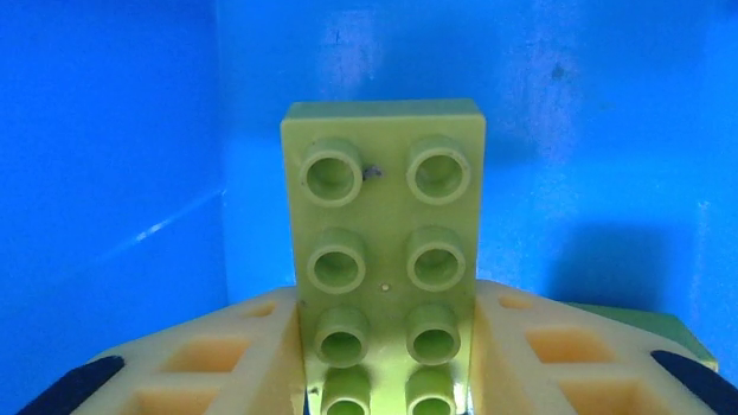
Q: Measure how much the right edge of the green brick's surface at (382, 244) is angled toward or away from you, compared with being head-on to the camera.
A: 0°
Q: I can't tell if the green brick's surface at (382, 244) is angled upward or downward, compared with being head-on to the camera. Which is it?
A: downward
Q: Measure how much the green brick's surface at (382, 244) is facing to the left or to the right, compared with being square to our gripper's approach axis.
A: 0°
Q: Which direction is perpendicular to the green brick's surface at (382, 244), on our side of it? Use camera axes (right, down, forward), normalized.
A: [-0.02, 0.43, -0.90]
